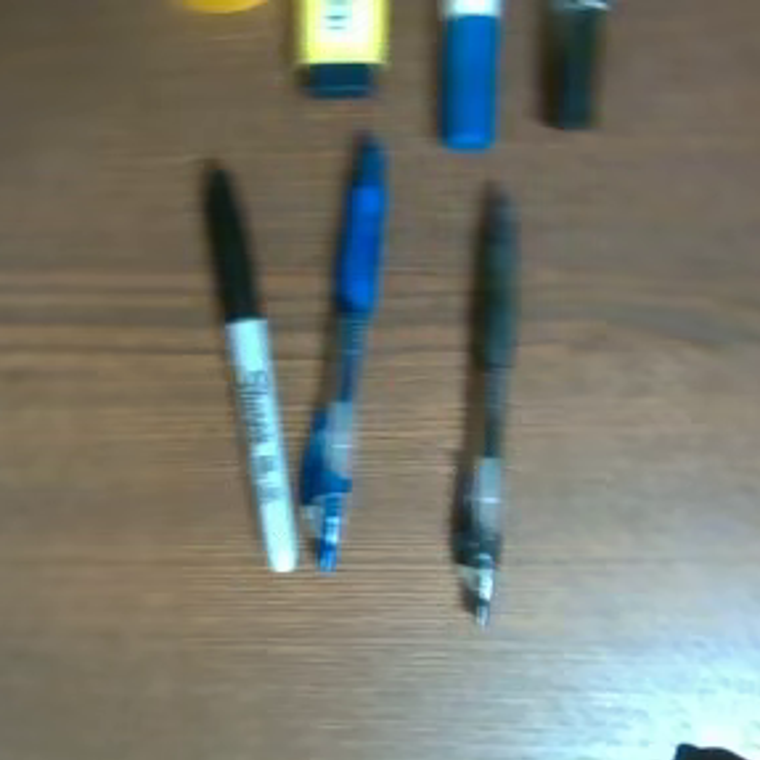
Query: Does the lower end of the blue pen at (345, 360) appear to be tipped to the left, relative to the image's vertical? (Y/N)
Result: Y
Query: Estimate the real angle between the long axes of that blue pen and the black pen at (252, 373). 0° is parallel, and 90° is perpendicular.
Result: 18°
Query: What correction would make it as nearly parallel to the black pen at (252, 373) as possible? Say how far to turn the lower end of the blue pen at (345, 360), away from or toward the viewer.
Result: Turn it 2° toward the viewer
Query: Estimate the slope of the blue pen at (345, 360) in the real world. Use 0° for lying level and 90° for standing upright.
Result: 3°
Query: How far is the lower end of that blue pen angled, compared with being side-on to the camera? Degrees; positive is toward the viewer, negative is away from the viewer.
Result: -1
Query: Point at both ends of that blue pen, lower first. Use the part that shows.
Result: (315, 569) and (377, 137)
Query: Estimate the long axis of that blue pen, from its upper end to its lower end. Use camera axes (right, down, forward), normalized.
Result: x=-0.14, y=0.99, z=0.03
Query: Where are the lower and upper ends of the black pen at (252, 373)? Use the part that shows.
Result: (285, 571) and (218, 166)
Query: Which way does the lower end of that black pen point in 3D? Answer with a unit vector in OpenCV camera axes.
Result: x=0.16, y=0.99, z=-0.01
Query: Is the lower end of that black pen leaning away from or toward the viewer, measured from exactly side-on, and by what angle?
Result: 2° toward the viewer
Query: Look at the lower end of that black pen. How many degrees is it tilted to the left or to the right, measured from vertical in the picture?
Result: 10° to the right
